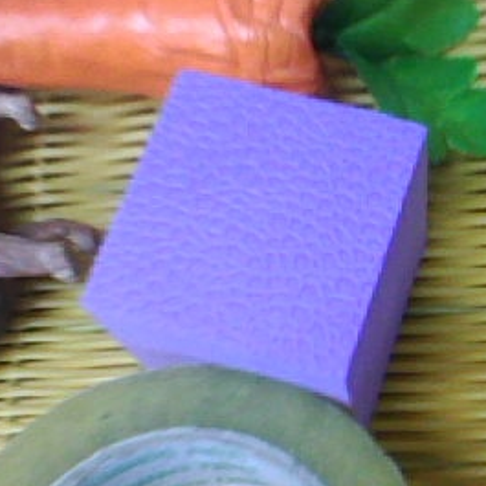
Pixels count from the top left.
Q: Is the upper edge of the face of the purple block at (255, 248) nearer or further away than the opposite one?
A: further away
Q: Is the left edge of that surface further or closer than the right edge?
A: further
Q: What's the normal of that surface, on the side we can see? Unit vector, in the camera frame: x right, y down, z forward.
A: (-0.17, -0.41, -0.89)
